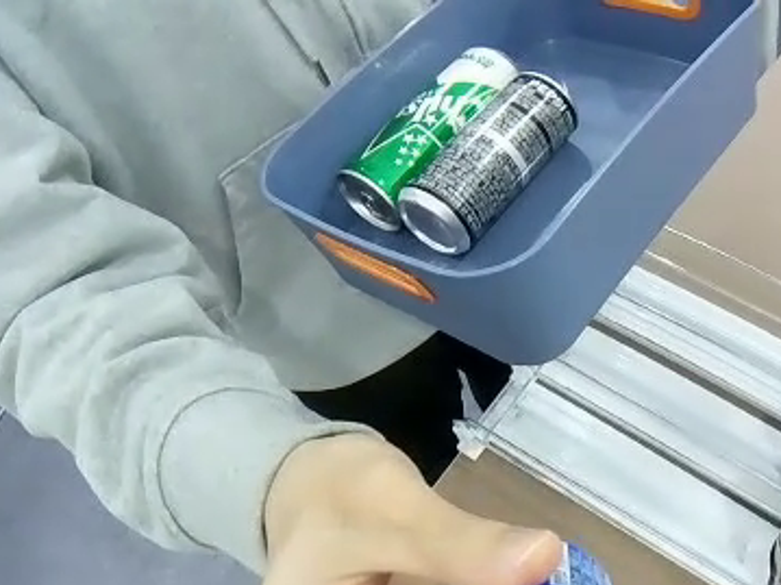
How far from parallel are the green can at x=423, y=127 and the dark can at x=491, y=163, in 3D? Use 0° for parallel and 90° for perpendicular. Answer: 4 deg
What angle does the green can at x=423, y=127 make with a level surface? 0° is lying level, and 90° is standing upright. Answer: 3 deg
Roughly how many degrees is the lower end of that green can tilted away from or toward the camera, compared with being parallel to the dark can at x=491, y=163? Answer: 4 deg away from the camera
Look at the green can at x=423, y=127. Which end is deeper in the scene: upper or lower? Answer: the upper end
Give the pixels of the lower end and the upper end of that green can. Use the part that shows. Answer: x=348, y=206 and x=501, y=51
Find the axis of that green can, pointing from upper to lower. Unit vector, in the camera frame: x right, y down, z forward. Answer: x=-0.63, y=0.75, z=-0.20
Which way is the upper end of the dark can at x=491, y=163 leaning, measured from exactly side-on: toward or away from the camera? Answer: away from the camera
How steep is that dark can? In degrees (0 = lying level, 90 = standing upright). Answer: 1 deg
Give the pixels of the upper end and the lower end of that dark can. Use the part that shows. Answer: x=564, y=90 and x=419, y=238
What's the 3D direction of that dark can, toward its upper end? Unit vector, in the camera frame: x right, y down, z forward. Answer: x=0.63, y=-0.73, z=0.26
